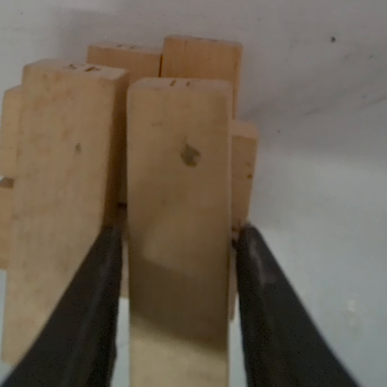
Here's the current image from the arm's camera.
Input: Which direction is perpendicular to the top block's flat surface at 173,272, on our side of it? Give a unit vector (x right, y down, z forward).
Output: (-0.12, 0.44, -0.89)
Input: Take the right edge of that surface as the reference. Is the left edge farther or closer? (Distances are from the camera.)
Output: Farther.
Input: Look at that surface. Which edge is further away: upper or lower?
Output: Lower.
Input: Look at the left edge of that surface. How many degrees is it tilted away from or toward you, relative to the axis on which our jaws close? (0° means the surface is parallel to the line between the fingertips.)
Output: 10 degrees away.
